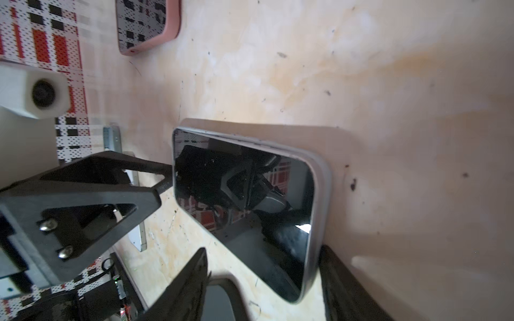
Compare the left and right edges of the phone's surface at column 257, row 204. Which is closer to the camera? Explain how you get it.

Normal (right, down, forward): [-0.67, 0.14, -0.73]
Result: The right edge.

